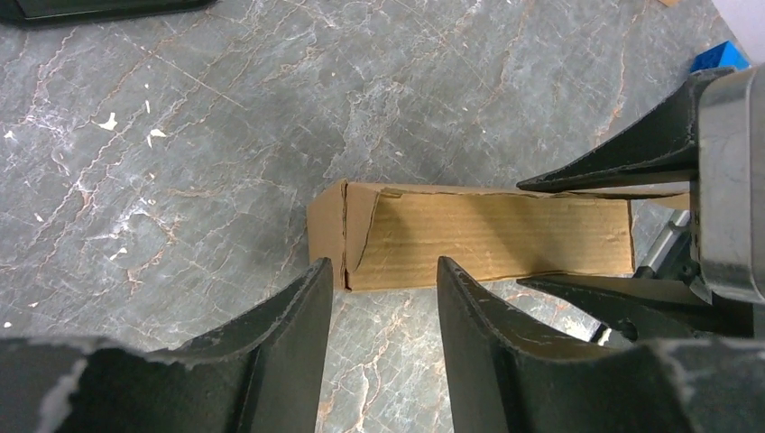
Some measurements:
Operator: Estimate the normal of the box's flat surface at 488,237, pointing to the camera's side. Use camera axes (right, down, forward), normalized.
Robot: x=0.37, y=-0.09, z=-0.93
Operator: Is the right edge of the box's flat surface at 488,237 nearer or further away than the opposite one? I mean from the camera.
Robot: Further away.
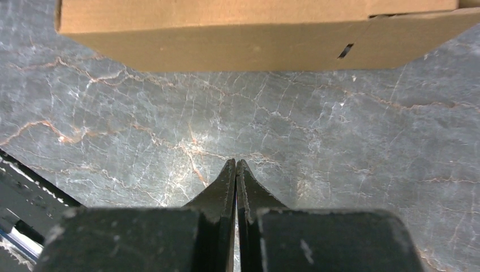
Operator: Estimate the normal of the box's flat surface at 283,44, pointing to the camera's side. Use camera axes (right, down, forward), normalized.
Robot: x=-0.02, y=1.00, z=0.00
